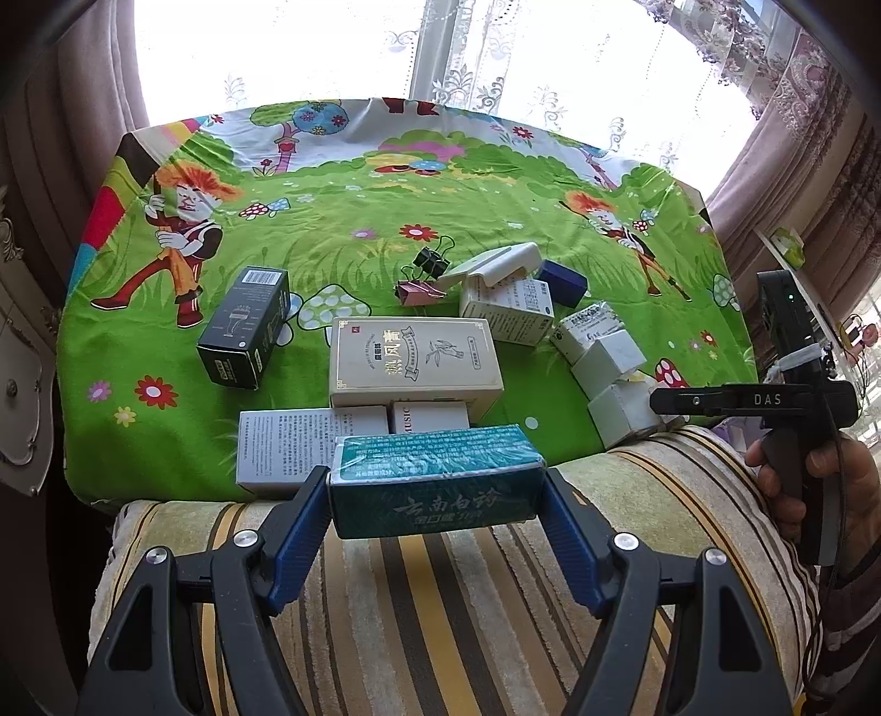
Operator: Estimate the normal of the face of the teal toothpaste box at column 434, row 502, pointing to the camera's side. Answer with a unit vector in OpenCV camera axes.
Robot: x=0.14, y=0.23, z=-0.96
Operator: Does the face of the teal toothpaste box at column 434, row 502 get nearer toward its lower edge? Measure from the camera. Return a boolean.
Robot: False
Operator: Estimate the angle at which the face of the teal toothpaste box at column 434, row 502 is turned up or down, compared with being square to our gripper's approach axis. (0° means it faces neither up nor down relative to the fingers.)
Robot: Down by 2°
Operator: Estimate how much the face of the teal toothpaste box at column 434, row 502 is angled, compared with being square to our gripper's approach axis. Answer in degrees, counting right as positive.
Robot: 7
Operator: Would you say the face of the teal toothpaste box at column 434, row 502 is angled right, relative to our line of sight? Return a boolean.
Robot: True
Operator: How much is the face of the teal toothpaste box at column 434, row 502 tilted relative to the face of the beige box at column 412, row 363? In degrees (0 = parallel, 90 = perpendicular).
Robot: 46°
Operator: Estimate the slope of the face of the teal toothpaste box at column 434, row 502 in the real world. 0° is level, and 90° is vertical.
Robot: 48°
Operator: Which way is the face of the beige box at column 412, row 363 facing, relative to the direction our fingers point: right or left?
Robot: Right
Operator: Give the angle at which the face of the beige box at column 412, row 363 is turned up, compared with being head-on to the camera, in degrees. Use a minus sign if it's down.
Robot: 32
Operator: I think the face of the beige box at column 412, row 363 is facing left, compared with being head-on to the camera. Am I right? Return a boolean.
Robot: False
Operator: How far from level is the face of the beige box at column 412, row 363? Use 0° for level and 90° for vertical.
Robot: 3°
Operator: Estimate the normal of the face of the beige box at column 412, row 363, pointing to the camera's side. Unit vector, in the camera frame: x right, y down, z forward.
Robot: x=0.20, y=-0.53, z=-0.82
